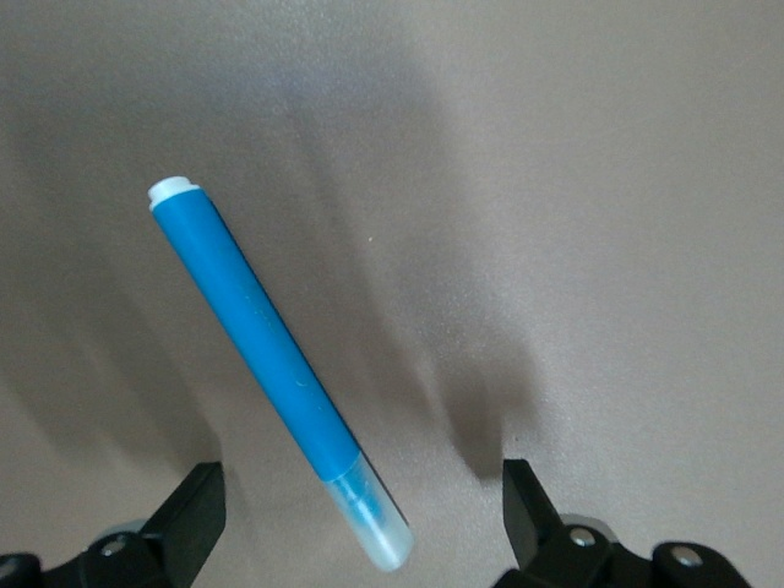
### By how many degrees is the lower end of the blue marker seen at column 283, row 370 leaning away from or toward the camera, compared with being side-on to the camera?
11° away.

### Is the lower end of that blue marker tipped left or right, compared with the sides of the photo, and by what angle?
32° right.

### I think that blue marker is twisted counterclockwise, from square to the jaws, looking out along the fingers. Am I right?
Yes.

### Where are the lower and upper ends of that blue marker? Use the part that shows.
column 403, row 563 and column 165, row 179

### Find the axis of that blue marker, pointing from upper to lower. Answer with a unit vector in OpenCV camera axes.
(0.49, 0.86, 0.14)

